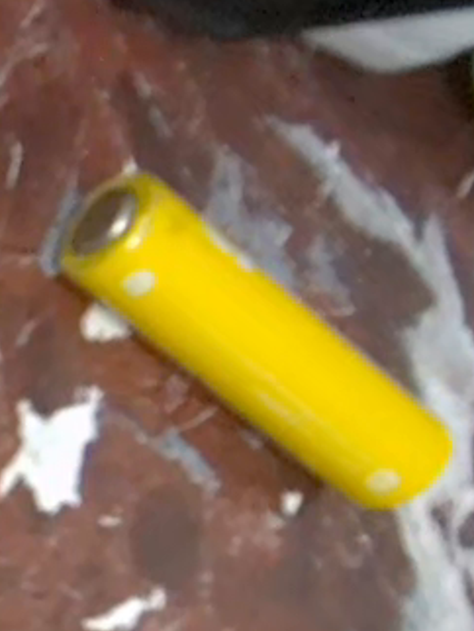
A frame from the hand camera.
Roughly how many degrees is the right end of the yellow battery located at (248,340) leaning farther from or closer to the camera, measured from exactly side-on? 37° farther from the camera
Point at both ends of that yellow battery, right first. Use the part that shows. (423,491) and (87,201)
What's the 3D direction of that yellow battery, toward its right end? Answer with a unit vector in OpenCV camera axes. [0.58, 0.56, 0.59]
